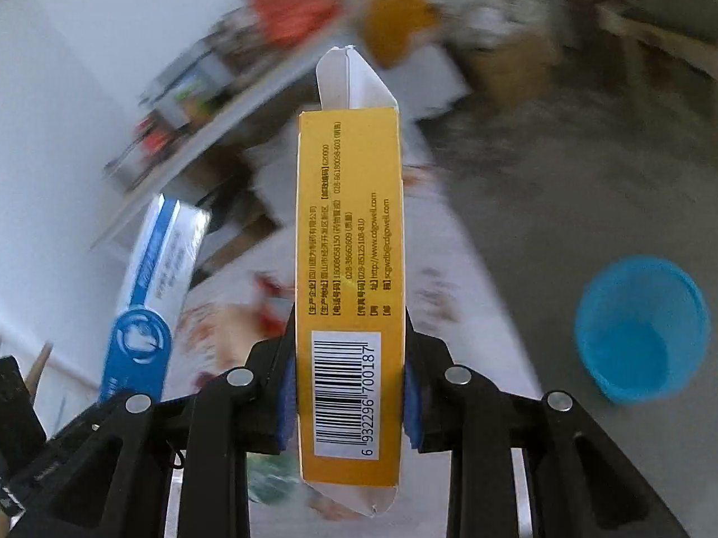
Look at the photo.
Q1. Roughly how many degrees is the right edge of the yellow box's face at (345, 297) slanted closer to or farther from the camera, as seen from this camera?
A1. 8 degrees closer

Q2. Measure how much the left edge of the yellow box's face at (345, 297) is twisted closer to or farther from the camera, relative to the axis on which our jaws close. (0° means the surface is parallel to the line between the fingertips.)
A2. 8 degrees farther

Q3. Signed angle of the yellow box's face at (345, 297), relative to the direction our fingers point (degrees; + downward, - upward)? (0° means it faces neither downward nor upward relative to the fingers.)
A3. -21

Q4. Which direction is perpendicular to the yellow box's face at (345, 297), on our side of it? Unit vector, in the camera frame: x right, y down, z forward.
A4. [-0.10, 0.01, -1.00]

